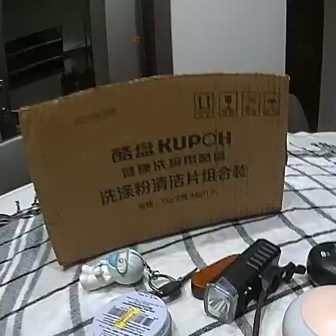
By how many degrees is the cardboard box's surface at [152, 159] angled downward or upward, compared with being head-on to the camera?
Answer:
down by 13°
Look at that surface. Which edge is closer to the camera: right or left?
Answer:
left
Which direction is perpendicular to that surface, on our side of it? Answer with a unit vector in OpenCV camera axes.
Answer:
x=0.24, y=0.24, z=-0.94
